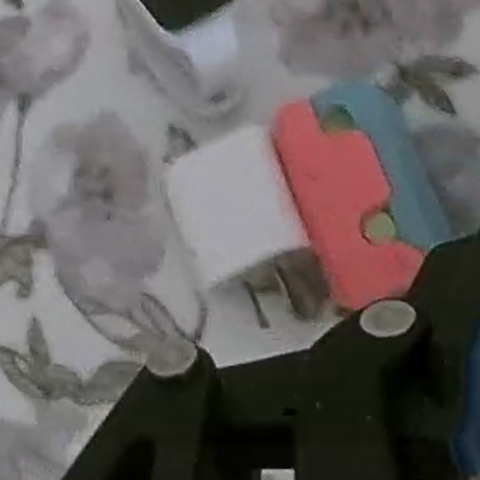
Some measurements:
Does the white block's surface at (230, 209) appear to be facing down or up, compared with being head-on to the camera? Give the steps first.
Normal (right, down, forward): (-0.37, -0.17, -0.91)
Result: Up

